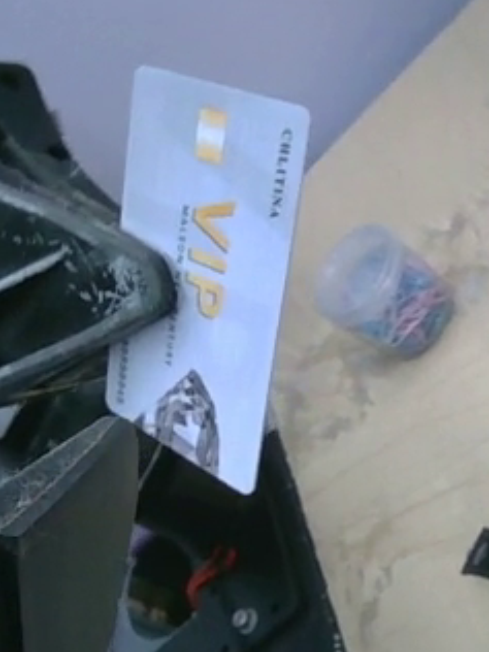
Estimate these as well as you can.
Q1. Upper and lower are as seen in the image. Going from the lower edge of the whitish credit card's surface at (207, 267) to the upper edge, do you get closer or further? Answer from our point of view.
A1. Closer

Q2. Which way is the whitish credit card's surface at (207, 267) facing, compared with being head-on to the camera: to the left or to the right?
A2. To the left

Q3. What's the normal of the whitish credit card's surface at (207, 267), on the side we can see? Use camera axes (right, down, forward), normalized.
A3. [-0.71, 0.15, -0.69]

